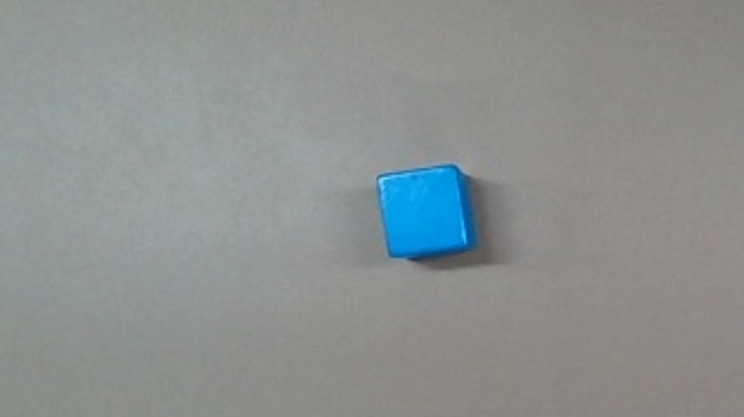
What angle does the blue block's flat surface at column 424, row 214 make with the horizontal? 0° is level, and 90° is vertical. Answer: 1 degree
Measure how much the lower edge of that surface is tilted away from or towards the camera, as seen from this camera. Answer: 4 degrees towards
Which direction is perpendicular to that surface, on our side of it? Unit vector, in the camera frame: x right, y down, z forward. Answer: (-0.19, -0.08, -0.98)
